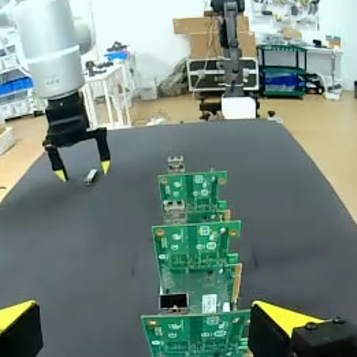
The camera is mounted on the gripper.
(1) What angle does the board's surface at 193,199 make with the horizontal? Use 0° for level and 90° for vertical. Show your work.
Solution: Normal (right, down, forward): x=0.01, y=0.50, z=-0.86
Up: x=-0.09, y=-0.86, z=-0.50
Result: 90 deg
